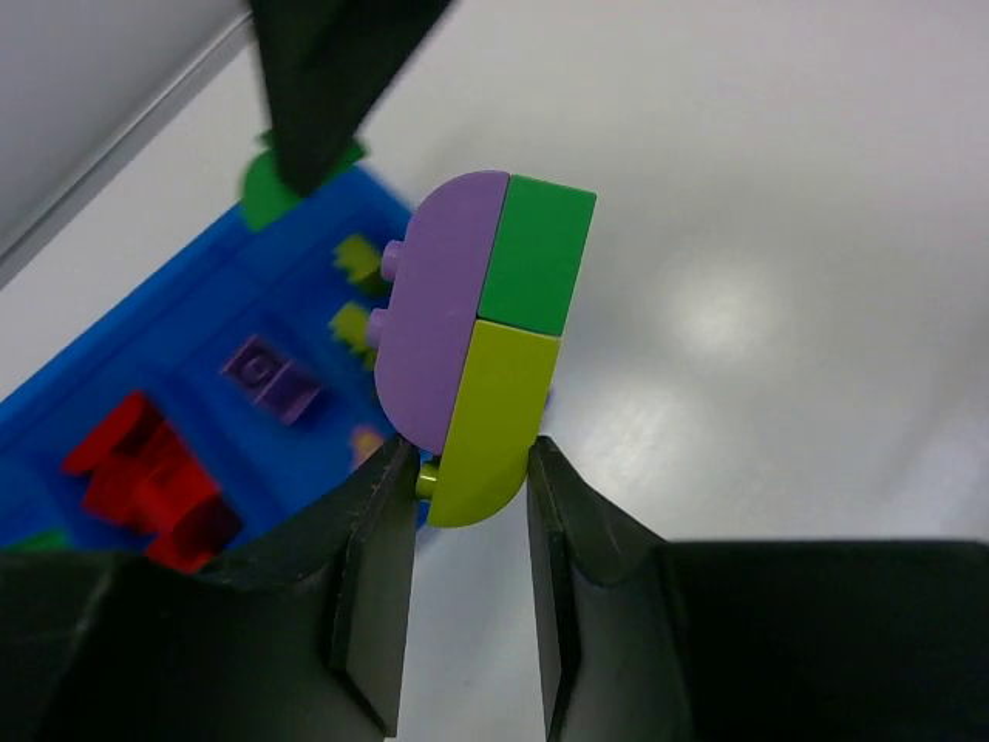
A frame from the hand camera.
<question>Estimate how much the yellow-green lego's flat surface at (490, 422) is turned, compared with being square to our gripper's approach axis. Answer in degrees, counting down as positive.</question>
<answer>-44</answer>
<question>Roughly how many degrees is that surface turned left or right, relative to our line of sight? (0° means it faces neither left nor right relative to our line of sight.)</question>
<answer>1 degree right</answer>
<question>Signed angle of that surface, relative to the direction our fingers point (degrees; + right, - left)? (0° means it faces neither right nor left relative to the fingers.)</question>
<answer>3</answer>
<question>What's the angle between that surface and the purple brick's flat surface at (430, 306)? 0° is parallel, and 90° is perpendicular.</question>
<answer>6 degrees</answer>
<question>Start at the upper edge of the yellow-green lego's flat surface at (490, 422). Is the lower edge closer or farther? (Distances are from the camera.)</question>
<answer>Farther</answer>
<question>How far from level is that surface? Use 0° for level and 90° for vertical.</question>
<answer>26 degrees</answer>
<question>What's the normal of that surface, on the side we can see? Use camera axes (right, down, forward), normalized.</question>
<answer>[0.03, 0.11, -0.99]</answer>
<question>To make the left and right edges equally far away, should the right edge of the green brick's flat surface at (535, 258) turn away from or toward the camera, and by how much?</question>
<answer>Turn it 4 degrees toward the camera</answer>
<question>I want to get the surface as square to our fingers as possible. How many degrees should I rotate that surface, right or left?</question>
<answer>Turn it 1 degree left</answer>
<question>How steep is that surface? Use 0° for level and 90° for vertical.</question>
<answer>24 degrees</answer>
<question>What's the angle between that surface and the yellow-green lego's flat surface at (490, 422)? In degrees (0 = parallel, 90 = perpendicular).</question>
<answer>2 degrees</answer>
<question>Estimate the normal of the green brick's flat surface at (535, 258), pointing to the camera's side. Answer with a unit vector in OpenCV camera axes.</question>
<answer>[0.01, 0.08, -1.00]</answer>
